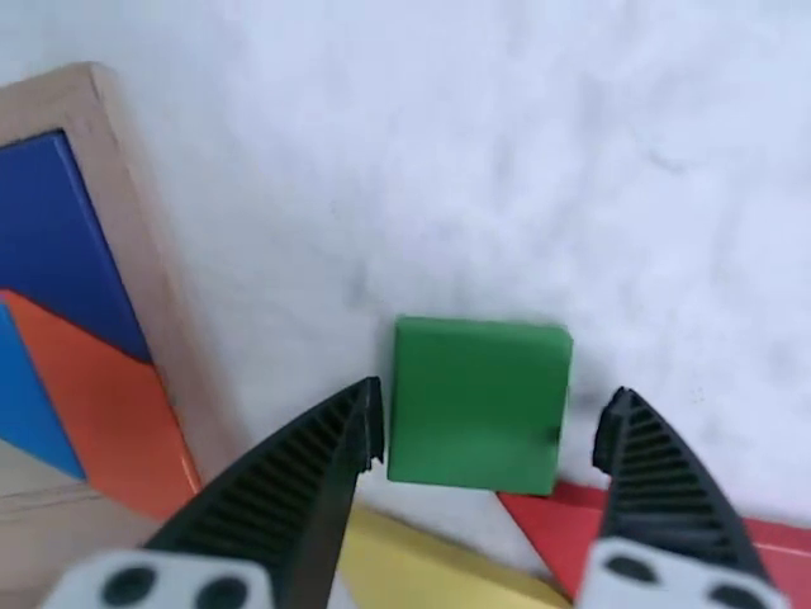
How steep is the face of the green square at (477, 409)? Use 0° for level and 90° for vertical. 1 degree
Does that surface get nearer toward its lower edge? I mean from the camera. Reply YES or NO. NO
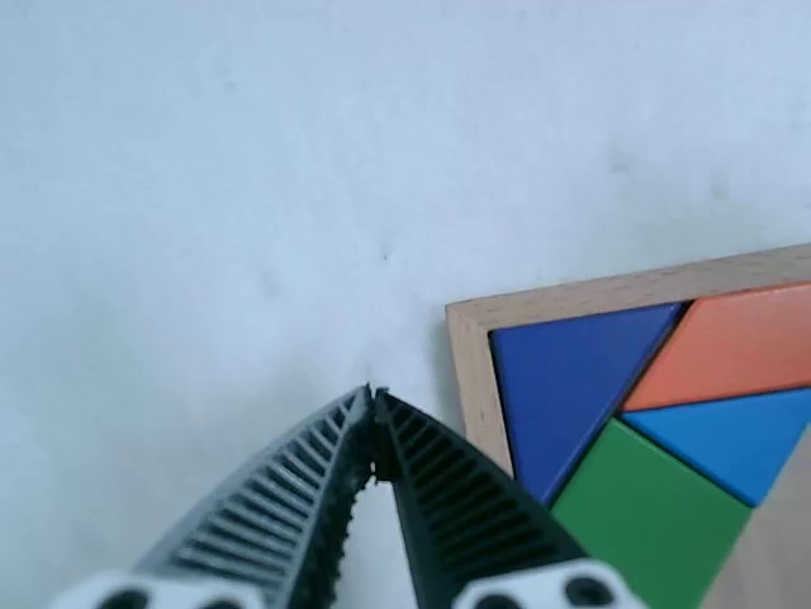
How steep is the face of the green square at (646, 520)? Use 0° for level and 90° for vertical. 7 degrees
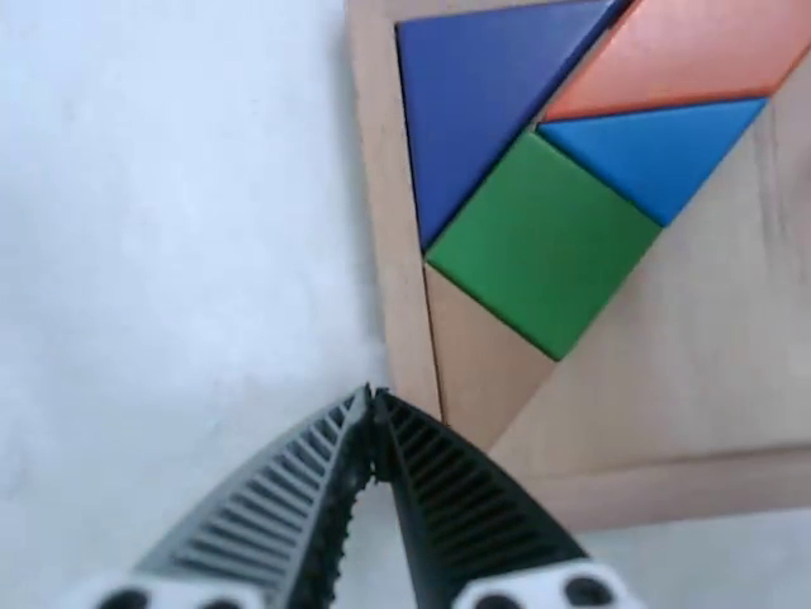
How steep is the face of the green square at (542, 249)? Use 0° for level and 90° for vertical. 1 degree
